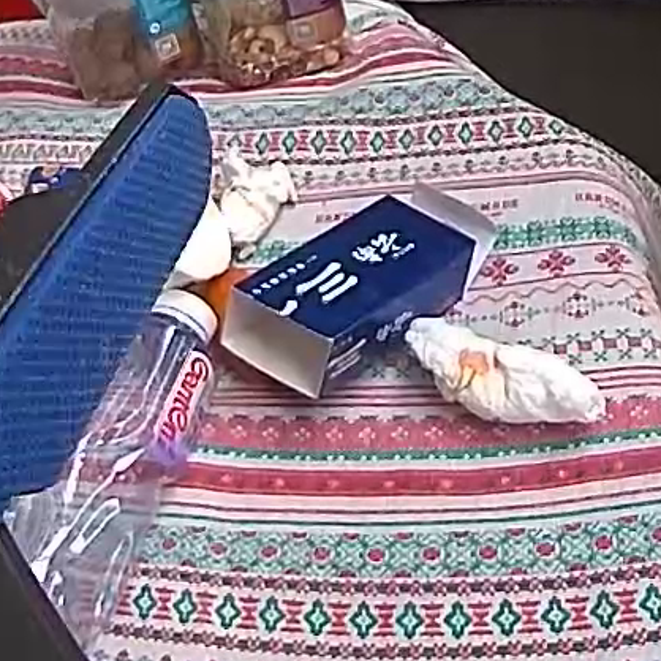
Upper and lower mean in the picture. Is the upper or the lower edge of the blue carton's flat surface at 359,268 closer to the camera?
lower

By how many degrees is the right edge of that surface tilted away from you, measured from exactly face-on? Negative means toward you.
2

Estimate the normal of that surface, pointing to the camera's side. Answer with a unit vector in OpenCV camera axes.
x=0.00, y=-0.74, z=-0.67

